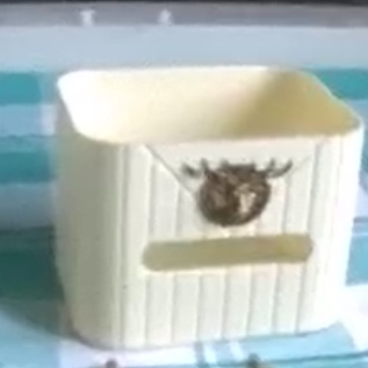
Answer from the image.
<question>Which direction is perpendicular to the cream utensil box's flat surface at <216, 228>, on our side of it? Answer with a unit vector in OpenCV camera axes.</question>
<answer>[0.24, 0.41, -0.88]</answer>
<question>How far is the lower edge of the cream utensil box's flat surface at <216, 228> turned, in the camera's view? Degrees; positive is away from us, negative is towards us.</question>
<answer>28</answer>
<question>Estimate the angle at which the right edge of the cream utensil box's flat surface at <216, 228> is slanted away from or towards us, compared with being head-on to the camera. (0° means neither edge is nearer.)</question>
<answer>Away from us by 17 degrees.</answer>
